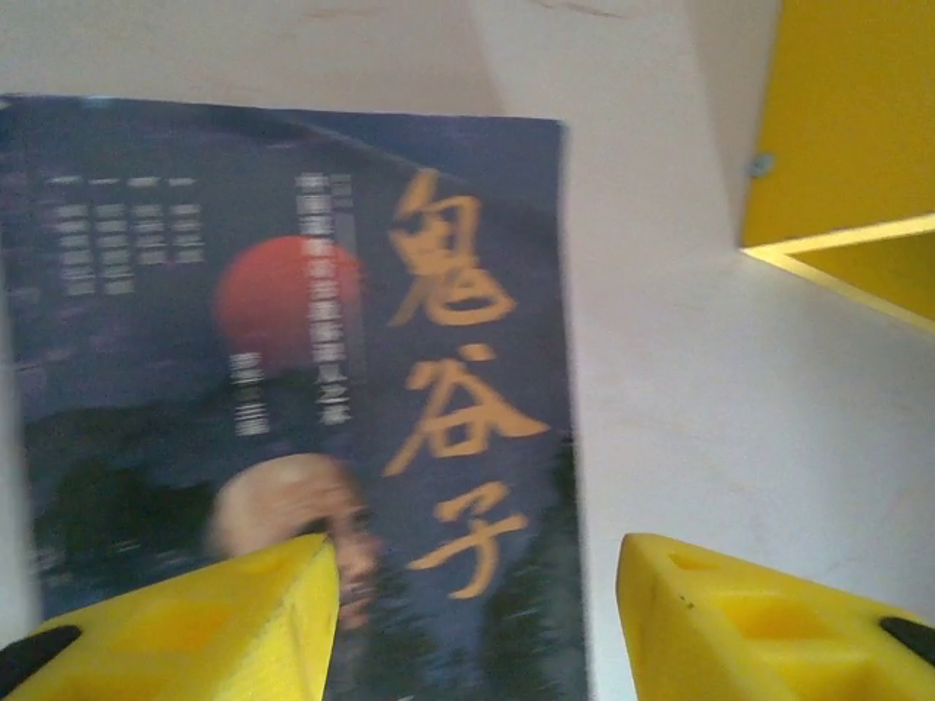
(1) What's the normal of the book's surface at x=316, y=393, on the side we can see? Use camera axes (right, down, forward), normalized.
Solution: (0.38, 0.02, -0.93)
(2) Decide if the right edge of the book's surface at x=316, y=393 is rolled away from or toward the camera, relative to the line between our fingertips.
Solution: Away.
